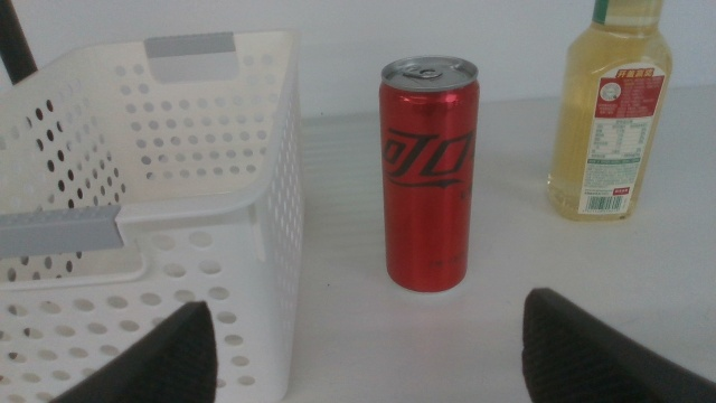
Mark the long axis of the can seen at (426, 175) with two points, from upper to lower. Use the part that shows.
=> (419, 56) and (432, 291)
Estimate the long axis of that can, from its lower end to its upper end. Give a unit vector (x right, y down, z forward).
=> [-0.12, -0.83, -0.54]
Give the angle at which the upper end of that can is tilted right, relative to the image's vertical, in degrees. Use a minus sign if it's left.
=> -3
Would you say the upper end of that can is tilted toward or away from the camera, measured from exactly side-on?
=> Toward.
